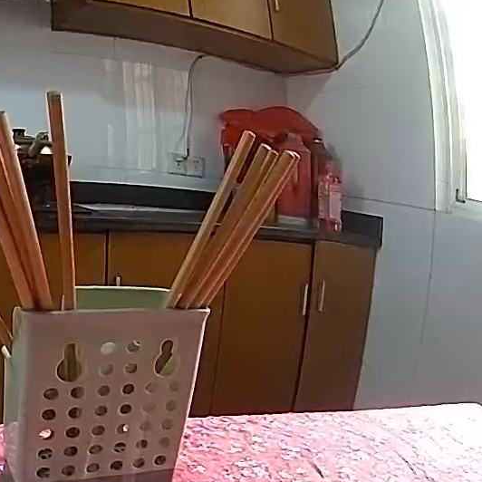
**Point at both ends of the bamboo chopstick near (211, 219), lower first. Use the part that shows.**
(167, 307) and (251, 131)

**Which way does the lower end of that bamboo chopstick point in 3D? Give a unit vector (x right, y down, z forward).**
[-0.48, 0.86, 0.18]

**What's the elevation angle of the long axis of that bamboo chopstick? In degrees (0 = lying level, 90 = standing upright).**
66 degrees

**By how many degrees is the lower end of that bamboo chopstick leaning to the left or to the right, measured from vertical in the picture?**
to the left by 26 degrees

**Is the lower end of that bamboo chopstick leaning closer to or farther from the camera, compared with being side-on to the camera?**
farther from the camera

